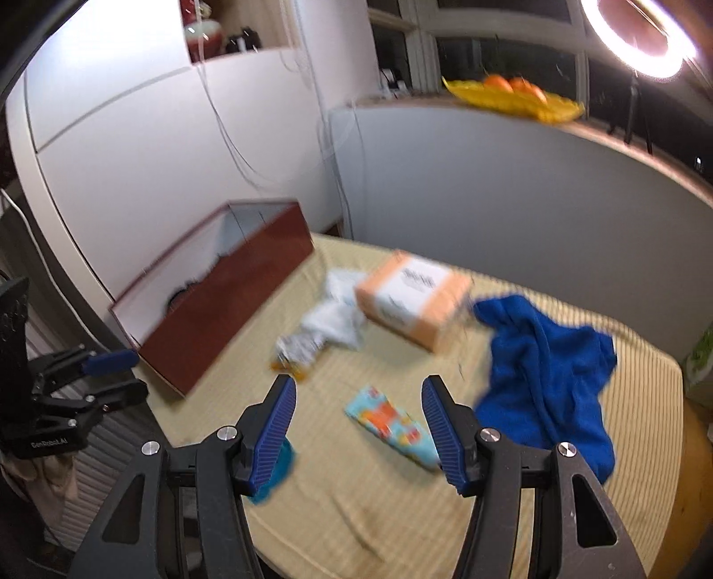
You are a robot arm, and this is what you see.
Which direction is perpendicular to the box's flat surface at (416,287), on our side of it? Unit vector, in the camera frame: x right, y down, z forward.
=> x=-0.15, y=-0.72, z=-0.68
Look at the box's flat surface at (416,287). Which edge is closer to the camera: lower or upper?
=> lower
